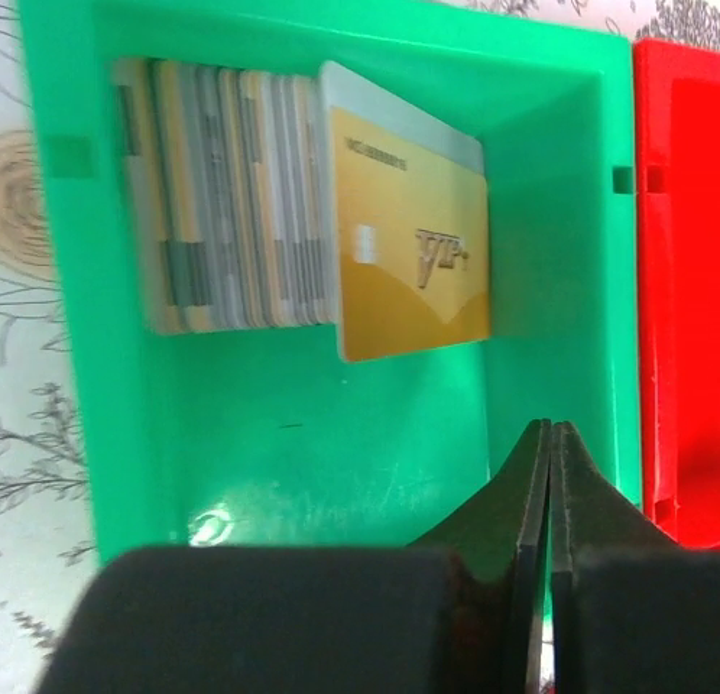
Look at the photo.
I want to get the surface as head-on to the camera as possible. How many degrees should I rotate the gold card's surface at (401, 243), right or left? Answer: turn it left by 58°
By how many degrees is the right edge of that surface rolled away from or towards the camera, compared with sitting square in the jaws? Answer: away by 73°
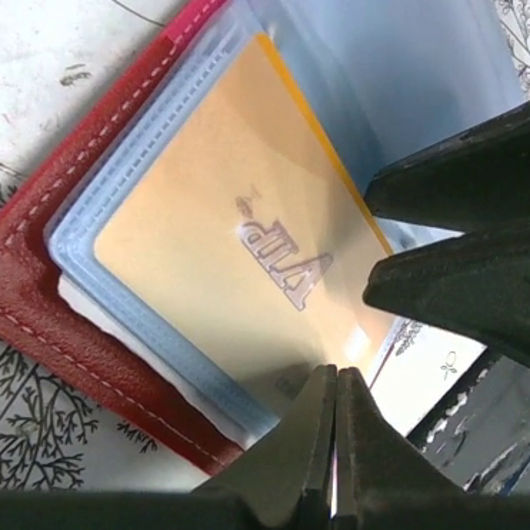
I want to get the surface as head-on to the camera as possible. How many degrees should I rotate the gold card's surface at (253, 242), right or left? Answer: turn it left by 43°
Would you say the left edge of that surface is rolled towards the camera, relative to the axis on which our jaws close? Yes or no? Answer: yes
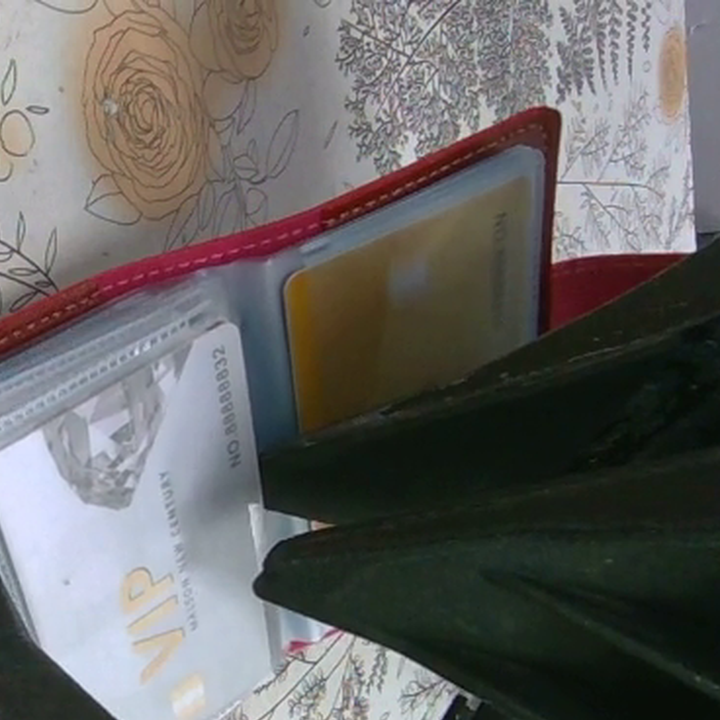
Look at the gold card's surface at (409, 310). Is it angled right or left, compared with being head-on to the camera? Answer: right
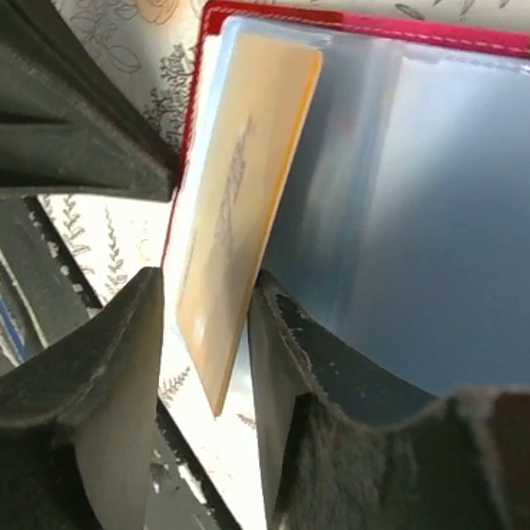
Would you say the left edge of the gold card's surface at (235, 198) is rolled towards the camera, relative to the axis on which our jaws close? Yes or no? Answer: no
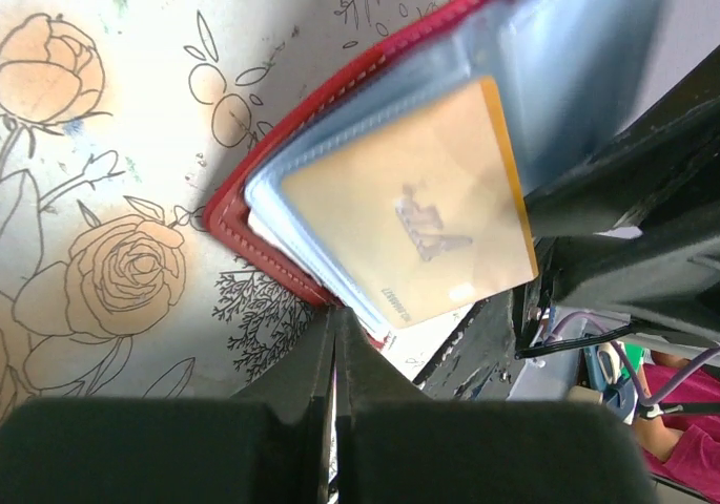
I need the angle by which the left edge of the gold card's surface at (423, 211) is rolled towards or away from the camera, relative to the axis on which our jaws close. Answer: towards by 6°
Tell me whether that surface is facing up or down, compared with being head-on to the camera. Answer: down
